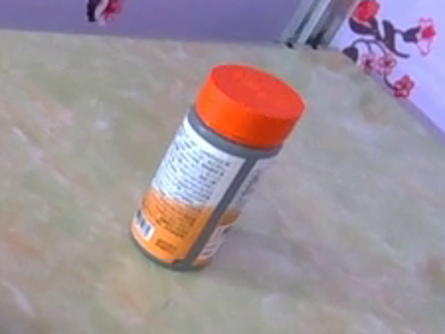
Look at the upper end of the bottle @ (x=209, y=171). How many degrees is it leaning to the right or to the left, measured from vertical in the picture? right by 30 deg
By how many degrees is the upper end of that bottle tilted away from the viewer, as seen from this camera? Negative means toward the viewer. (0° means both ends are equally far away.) -28
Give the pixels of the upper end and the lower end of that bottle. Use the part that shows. (x=265, y=72) and (x=157, y=262)
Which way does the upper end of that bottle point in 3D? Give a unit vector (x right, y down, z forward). x=0.42, y=-0.79, z=-0.45
